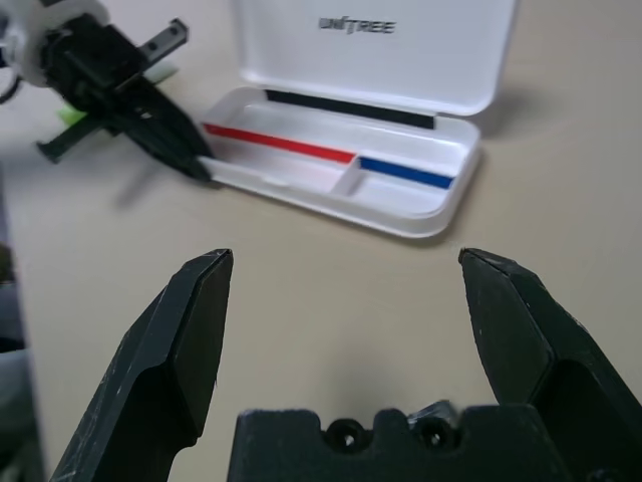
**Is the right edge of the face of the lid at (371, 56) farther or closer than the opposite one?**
Closer

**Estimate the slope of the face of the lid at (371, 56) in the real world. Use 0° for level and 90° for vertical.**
68 degrees

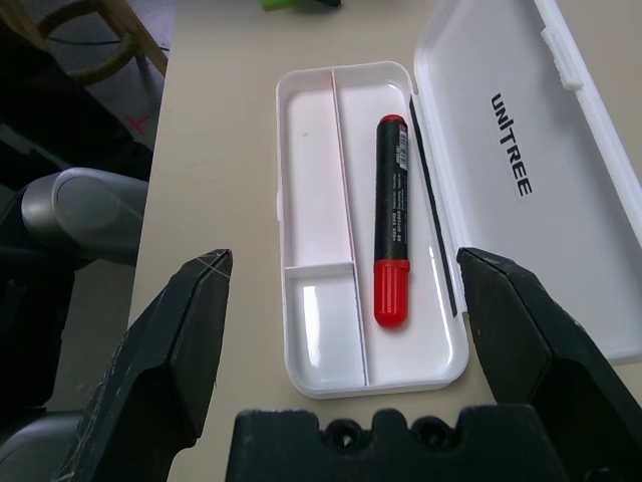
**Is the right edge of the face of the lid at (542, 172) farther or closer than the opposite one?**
Closer

